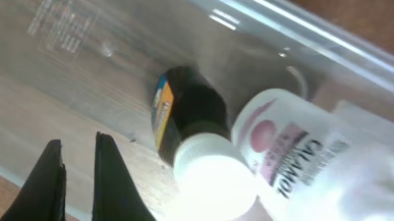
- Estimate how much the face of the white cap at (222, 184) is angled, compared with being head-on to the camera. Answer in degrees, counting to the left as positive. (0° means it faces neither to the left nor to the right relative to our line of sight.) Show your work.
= Normal (right, down, forward): [0.21, 0.27, -0.94]
Result: -16
